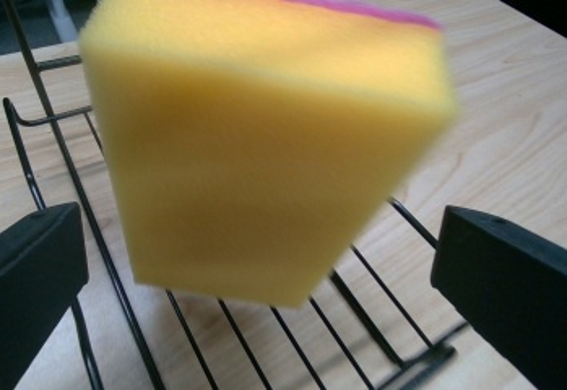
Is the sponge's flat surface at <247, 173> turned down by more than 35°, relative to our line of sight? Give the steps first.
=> Normal (right, down, forward): (-0.01, 0.80, -0.61)
Result: yes
